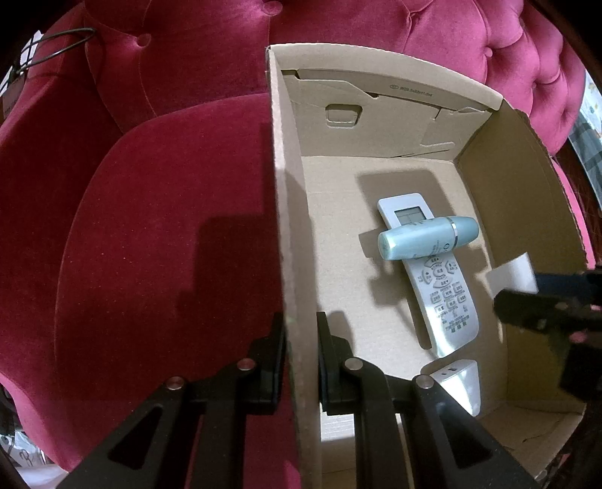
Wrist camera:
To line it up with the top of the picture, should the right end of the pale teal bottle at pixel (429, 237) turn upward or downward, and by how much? turn it 13° down
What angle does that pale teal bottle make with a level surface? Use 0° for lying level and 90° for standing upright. 5°
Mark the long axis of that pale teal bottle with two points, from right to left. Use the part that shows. (478, 225) and (379, 249)
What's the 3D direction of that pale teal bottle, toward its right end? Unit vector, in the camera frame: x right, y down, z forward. x=0.98, y=-0.22, z=0.00
